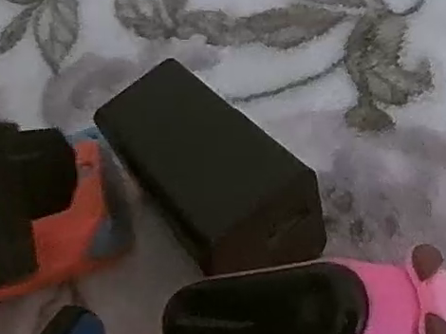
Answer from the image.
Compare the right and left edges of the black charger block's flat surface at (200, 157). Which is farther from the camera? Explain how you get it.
Normal (right, down, forward): x=-0.27, y=-0.52, z=-0.81
Result: The left edge
